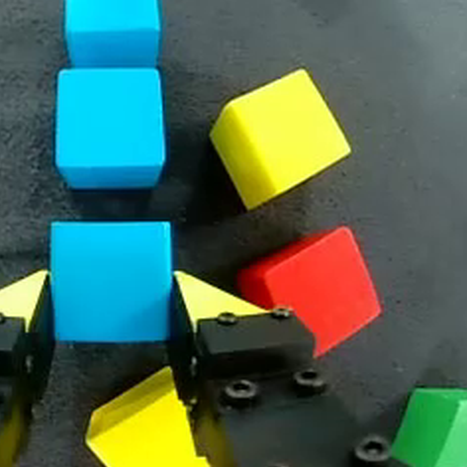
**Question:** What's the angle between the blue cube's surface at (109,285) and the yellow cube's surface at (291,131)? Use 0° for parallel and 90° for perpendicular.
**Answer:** 3°.

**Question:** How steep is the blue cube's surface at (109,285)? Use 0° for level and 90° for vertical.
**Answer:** 2°.

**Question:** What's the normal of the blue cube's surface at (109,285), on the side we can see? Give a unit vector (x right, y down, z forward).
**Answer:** [0.25, -0.06, -0.97]

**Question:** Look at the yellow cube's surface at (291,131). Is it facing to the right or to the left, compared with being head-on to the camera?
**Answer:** Right.

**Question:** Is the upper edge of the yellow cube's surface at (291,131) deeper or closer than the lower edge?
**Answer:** Deeper.

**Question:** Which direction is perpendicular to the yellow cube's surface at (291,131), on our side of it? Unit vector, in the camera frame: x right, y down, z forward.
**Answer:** [0.25, -0.11, -0.96]

